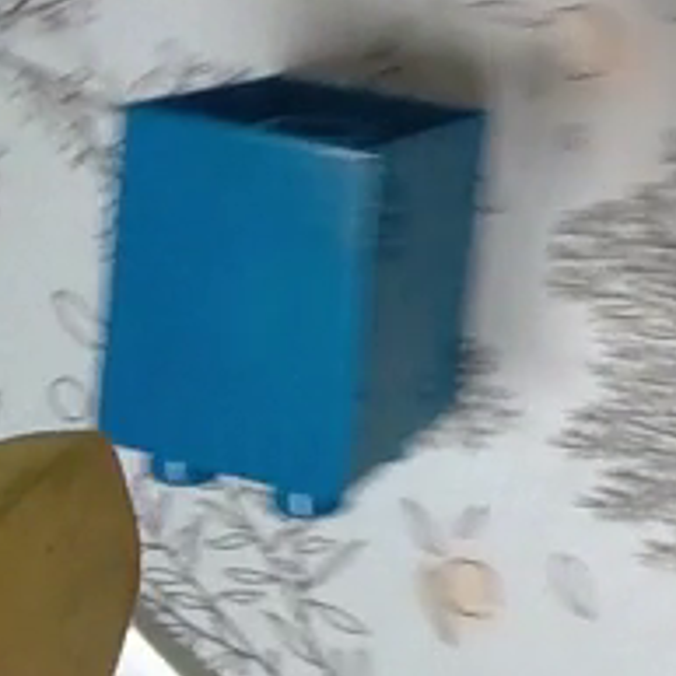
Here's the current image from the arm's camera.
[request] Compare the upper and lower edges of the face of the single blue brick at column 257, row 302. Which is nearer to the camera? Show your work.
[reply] Normal (right, down, forward): (-0.44, 0.29, -0.85)
Result: upper
